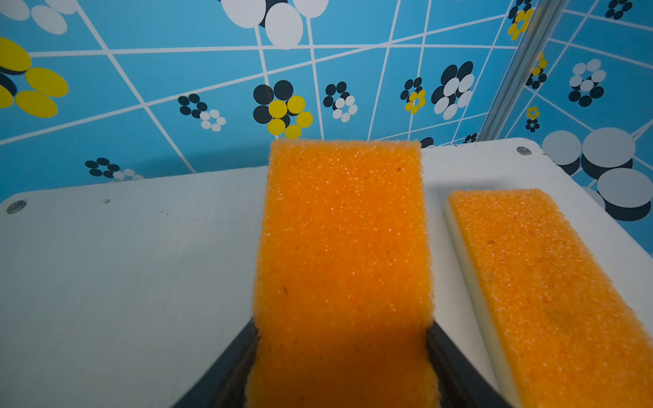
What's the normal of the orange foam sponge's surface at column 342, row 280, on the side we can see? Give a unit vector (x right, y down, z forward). x=-0.04, y=-0.30, z=-0.95
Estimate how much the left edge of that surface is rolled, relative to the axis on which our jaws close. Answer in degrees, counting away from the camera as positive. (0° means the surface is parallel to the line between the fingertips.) 0
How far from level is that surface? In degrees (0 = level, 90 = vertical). 20 degrees
